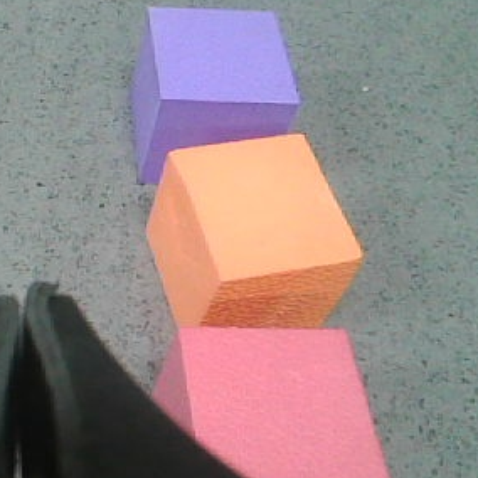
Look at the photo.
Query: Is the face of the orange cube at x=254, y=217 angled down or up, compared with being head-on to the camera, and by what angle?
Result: 37 degrees up
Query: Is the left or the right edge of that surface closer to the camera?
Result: left
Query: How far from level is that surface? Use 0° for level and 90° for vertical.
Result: 1 degree
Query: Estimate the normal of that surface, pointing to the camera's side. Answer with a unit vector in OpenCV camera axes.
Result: (0.24, -0.57, -0.79)
